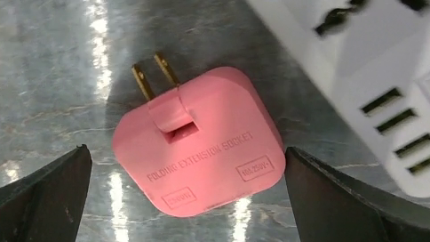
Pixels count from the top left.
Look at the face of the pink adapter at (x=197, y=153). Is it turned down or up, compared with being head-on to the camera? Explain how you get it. Normal (right, down, forward): [-0.01, 0.48, -0.88]
Result: Down.
